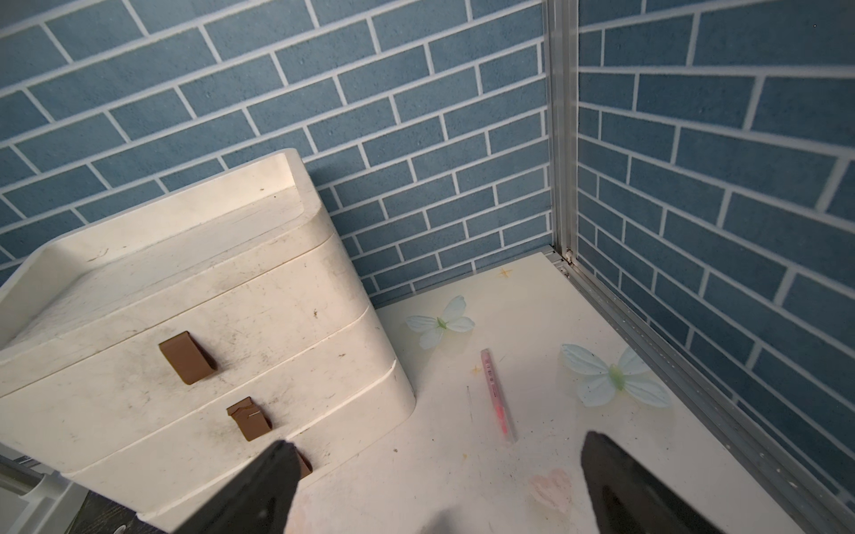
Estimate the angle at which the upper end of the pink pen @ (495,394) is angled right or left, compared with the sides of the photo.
Left by 16°

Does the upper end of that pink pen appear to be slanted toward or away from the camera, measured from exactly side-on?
Away from the camera

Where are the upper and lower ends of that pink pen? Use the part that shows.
(483,349) and (509,443)

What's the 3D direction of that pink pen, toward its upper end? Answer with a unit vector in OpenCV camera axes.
x=-0.08, y=-0.56, z=0.83

